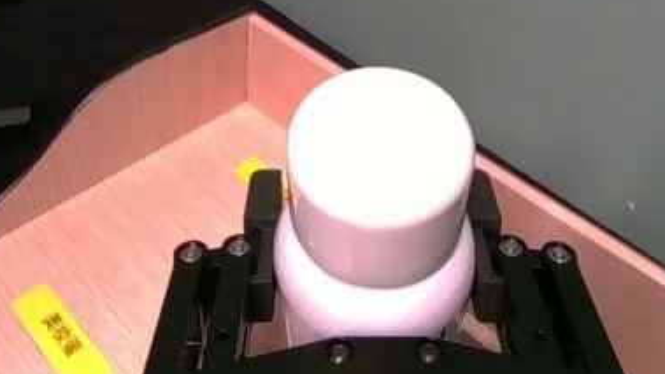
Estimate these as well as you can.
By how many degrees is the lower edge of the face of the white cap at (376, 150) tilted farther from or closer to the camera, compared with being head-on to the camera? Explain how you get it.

Normal (right, down, forward): x=-0.04, y=-0.57, z=-0.82
Result: 38 degrees closer

